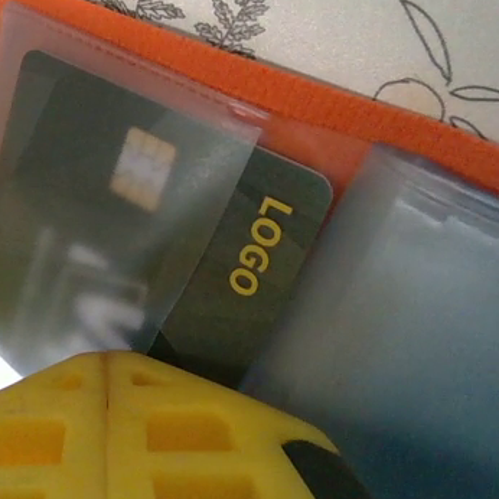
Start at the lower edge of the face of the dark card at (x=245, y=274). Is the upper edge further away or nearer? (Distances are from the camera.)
Nearer
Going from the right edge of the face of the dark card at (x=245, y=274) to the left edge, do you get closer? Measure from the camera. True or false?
False
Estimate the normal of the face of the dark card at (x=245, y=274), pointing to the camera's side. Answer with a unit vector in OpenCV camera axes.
[-0.29, 0.26, -0.92]
